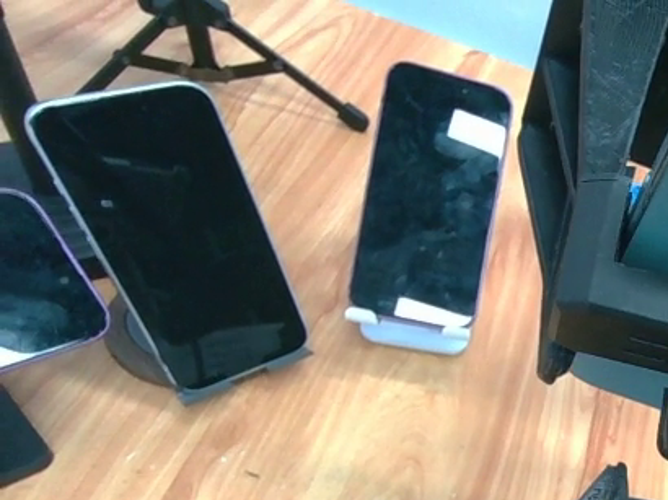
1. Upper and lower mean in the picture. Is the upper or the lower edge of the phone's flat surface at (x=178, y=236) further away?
Lower.
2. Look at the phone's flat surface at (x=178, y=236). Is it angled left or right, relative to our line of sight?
Right.
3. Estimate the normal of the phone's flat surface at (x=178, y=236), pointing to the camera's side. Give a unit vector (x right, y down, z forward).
(0.37, 0.23, -0.90)
